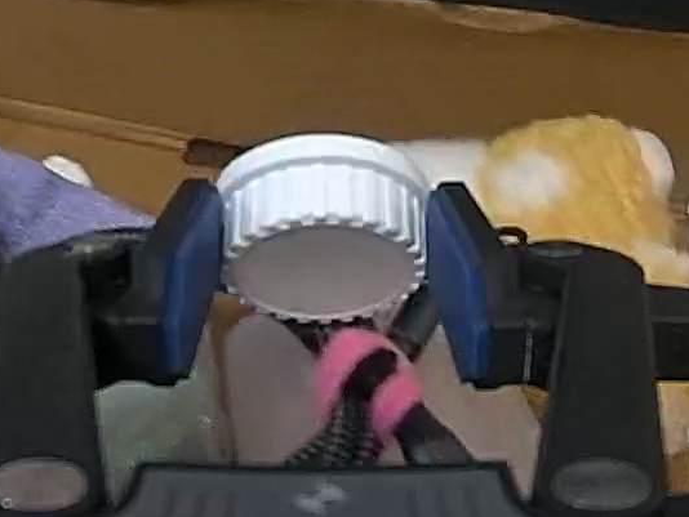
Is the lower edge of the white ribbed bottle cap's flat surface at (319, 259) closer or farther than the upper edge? farther
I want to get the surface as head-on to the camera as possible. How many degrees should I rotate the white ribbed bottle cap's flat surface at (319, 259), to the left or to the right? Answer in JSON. {"turn": "left", "degrees": 3}
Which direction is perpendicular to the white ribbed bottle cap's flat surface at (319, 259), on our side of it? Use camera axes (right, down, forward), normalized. x=0.06, y=0.71, z=-0.70
